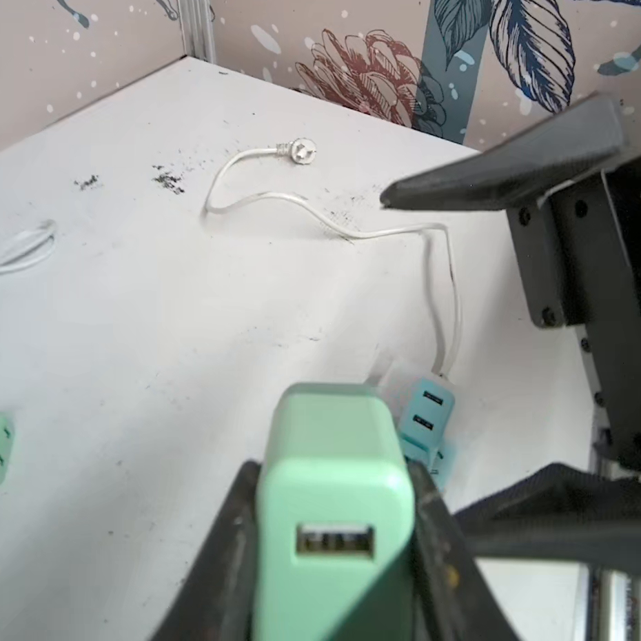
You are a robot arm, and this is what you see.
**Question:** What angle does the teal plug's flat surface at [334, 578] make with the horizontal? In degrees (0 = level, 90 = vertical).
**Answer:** 50°

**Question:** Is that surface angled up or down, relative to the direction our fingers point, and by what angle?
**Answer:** 27° up

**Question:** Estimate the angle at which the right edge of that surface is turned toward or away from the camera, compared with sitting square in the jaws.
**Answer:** 2° away

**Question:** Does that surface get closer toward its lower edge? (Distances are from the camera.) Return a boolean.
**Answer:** false

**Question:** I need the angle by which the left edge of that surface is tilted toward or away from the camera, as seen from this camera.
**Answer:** 4° toward

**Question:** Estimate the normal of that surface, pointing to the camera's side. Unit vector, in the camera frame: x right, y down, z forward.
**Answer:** x=0.02, y=0.20, z=-0.98

